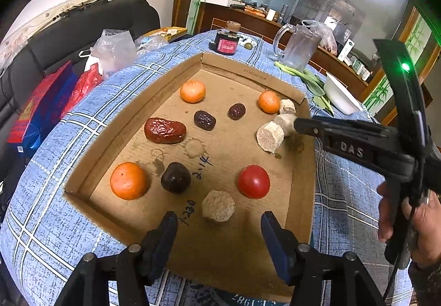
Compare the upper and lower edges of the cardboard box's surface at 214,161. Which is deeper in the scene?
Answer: The upper edge.
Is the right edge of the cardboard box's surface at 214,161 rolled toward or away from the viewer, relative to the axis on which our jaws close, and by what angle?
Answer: 13° away from the viewer.
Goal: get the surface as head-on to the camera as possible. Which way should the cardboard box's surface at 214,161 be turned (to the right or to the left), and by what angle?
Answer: Turn it 14° to the left.
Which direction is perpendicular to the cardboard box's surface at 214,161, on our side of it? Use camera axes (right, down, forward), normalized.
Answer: [0.23, -0.57, -0.79]
